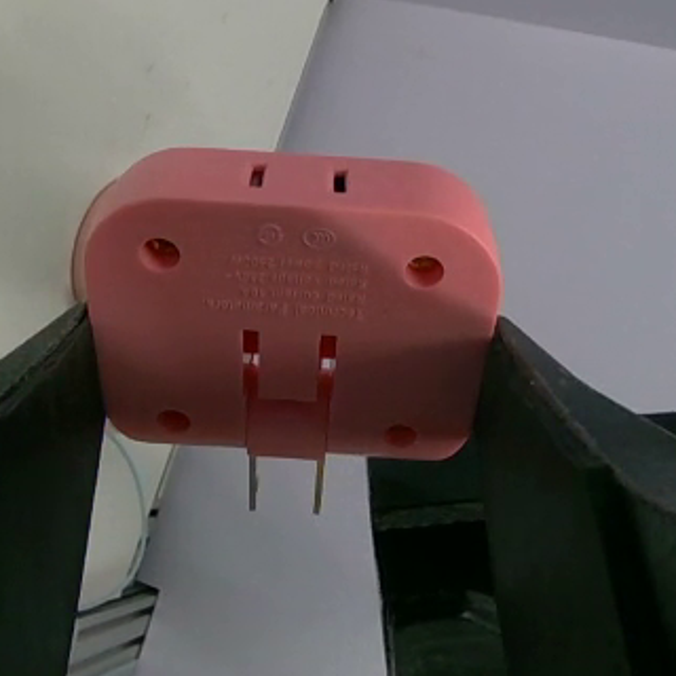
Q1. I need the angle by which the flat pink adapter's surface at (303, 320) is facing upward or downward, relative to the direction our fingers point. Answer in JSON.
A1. {"direction": "up", "degrees": 18}

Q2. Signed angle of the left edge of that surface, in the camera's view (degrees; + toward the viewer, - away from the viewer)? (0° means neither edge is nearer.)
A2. -3

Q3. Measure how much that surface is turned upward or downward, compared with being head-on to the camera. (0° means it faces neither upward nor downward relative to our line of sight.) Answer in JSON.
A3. {"direction": "down", "degrees": 39}

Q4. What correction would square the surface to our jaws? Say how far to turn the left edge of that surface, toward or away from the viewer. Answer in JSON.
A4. {"turn": "none", "degrees": 0}

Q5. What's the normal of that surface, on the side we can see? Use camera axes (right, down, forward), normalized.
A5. (-0.01, 0.64, -0.76)

